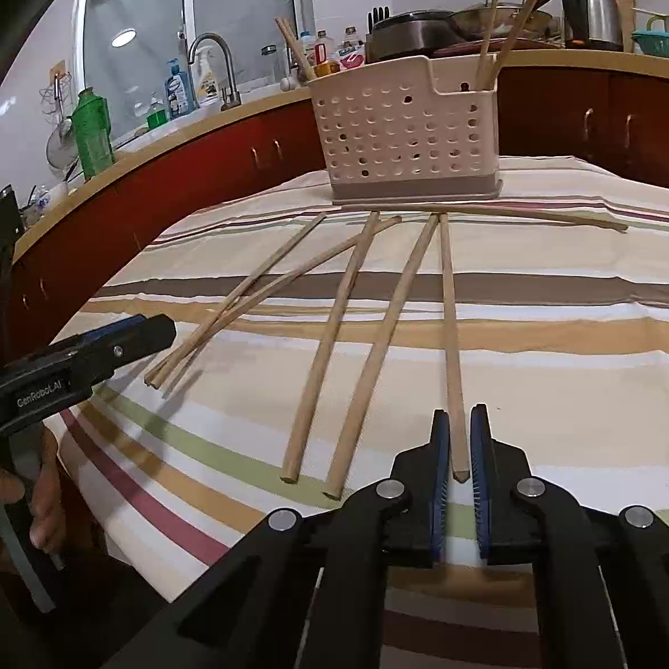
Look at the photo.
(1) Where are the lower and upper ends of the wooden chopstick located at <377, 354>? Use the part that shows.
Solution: <329, 497> and <433, 214>
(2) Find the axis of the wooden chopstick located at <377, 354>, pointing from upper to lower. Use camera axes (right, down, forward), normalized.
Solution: (-0.35, 0.67, -0.65)
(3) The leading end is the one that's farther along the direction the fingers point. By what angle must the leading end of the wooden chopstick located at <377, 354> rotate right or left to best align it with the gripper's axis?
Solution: turn it left by 7°
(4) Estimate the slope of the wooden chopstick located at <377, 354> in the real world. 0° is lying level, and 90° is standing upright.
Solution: 0°
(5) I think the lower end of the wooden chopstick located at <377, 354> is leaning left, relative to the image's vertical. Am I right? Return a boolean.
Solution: true
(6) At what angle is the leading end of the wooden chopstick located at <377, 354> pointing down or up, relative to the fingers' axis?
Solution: up by 28°
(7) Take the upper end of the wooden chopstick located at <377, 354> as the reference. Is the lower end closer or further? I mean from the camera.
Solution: closer
